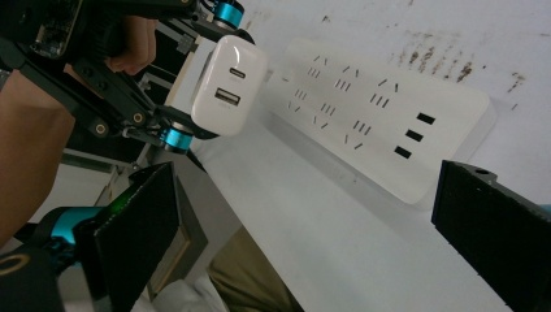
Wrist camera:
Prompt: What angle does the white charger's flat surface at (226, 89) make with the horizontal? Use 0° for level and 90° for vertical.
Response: 59°.

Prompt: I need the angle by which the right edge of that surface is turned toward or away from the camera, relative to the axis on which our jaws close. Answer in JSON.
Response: {"direction": "away", "degrees": 8}

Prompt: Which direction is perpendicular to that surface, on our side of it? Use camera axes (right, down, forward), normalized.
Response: x=0.14, y=0.19, z=-0.97

